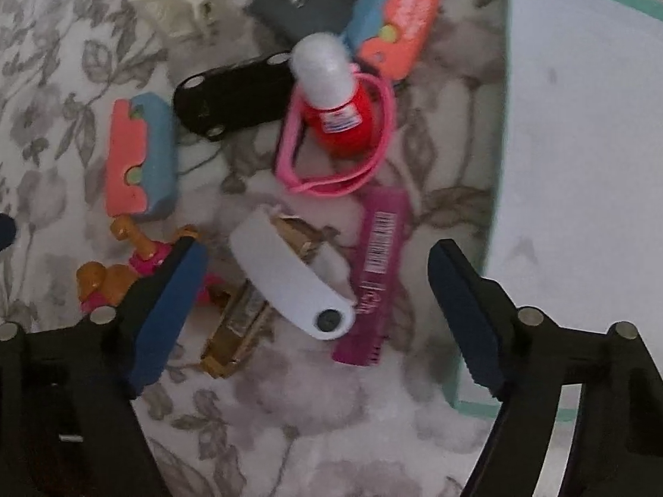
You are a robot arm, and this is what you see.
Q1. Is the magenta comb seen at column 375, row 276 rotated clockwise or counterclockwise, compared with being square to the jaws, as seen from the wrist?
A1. Clockwise

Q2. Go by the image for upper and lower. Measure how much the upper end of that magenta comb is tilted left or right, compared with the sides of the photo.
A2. Right by 8 deg

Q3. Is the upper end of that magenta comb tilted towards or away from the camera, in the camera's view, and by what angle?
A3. 0 deg

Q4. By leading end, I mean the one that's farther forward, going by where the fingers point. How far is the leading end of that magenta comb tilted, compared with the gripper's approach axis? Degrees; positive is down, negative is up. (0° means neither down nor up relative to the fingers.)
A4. -55

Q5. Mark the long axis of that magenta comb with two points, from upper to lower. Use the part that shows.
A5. column 387, row 185 and column 360, row 366

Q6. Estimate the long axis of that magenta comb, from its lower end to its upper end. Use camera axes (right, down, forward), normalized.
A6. x=0.15, y=-0.99, z=0.07

